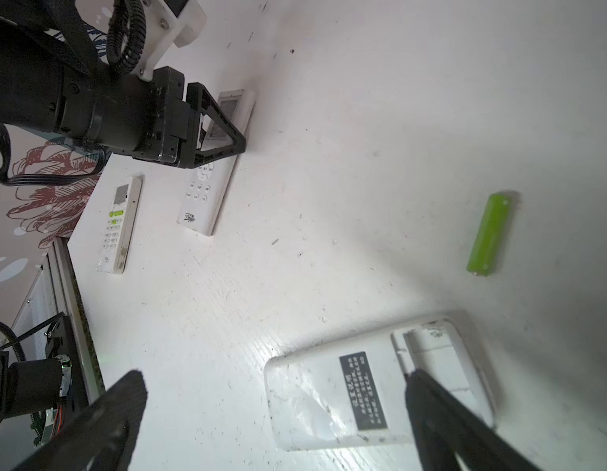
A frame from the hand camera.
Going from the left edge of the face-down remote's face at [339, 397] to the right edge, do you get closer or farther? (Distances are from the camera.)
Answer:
closer
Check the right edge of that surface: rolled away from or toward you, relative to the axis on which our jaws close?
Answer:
toward me
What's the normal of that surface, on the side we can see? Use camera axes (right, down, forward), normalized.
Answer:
x=-0.48, y=-0.22, z=-0.85
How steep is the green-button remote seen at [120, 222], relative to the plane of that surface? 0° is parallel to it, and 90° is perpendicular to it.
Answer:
1°
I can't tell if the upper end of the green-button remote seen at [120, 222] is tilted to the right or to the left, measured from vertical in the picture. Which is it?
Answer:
to the right
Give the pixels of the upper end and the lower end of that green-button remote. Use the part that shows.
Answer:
[133, 172] and [107, 273]
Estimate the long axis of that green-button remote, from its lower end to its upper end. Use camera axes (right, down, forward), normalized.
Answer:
x=0.13, y=-0.97, z=0.19
